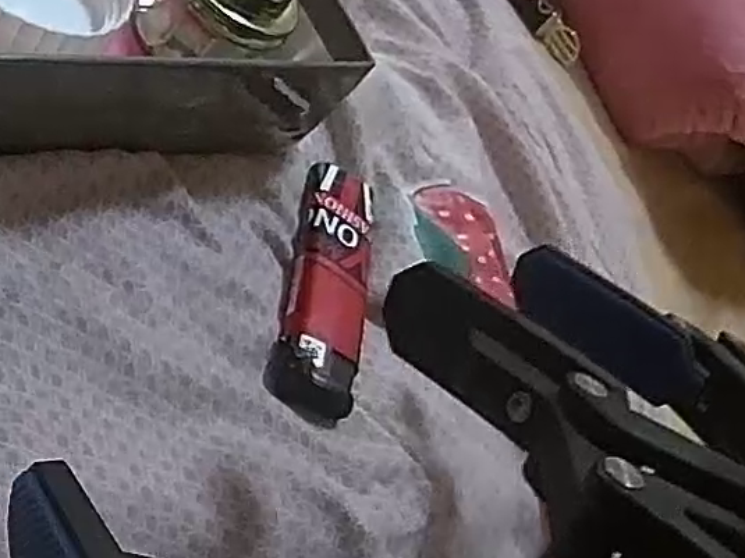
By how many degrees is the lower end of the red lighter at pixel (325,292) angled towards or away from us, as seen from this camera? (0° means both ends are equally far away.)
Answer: towards by 42 degrees
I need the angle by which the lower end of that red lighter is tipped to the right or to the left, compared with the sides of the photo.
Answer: left by 7 degrees
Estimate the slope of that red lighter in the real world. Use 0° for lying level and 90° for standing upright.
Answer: 1 degree
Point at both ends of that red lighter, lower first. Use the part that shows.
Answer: (305,419) and (338,164)
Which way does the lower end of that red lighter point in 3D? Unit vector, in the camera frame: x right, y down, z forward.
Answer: [-0.06, 0.74, -0.67]
